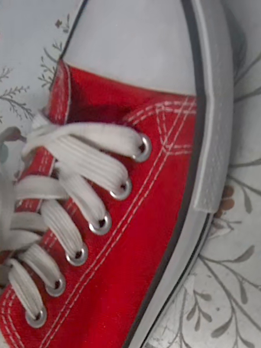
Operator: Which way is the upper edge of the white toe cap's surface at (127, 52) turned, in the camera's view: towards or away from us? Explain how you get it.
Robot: Normal (right, down, forward): x=-0.30, y=-0.29, z=-0.91
Result: away
